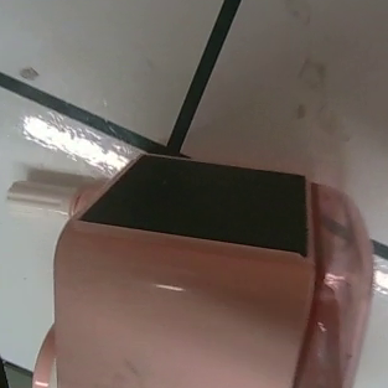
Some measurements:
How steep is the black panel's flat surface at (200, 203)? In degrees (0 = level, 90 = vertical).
90°
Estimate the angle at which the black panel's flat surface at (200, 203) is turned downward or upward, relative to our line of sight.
67° upward
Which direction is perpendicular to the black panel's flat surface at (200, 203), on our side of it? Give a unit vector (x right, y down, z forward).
x=0.05, y=-0.92, z=-0.38
